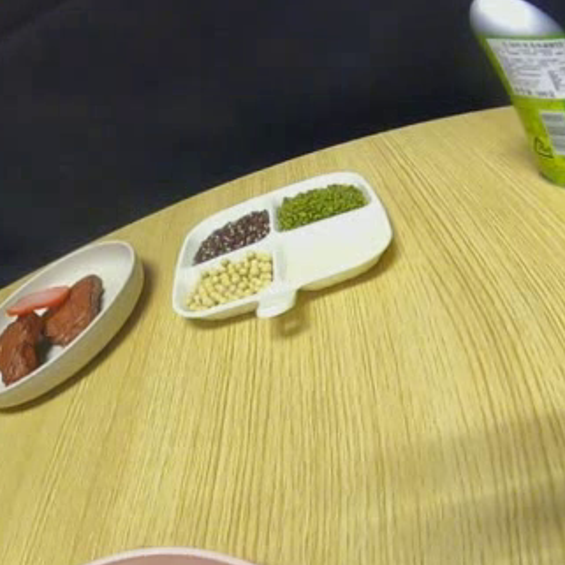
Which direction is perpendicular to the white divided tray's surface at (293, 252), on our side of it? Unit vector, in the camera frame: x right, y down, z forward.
[-0.44, -0.74, -0.51]
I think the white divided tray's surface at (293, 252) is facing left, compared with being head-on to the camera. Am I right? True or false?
true
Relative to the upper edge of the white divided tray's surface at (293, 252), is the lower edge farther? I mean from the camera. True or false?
false
